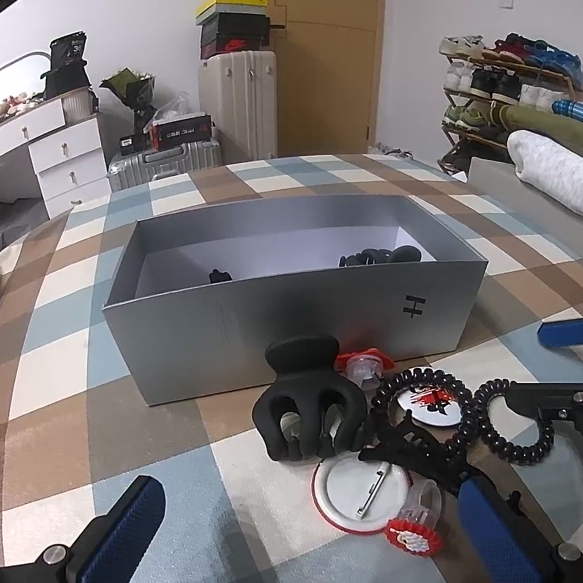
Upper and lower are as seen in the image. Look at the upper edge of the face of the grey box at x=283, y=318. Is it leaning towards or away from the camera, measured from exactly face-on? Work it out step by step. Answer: Normal (right, down, forward): (0.22, 0.54, -0.81)
Result: Towards the camera
